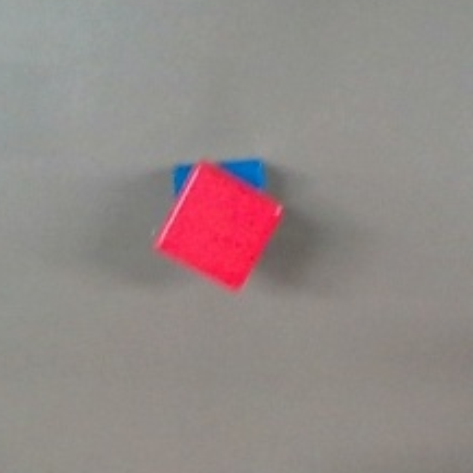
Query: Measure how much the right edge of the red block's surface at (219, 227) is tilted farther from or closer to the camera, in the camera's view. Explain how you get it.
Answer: Normal (right, down, forward): [0.02, 0.09, -1.00]
Result: 0 degrees
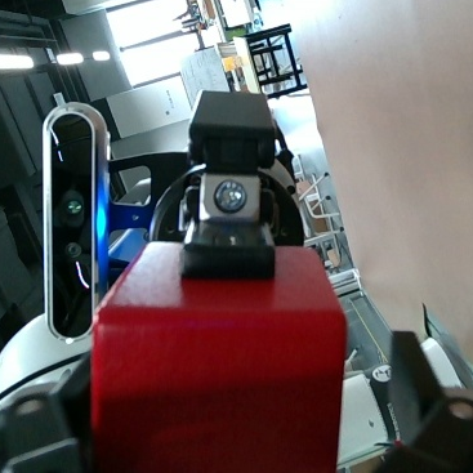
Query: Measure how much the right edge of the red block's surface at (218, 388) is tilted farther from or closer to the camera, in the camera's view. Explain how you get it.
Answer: Normal (right, down, forward): [-0.01, 0.22, -0.98]
Result: 2 degrees closer
